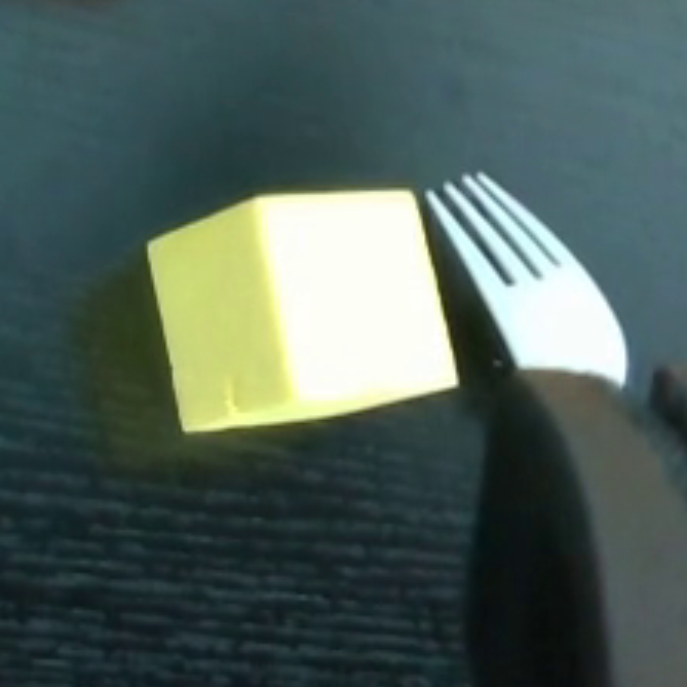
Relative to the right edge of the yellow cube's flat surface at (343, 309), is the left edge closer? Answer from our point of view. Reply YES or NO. YES
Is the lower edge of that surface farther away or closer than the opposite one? Closer
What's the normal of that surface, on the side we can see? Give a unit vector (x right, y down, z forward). [0.61, -0.20, -0.76]
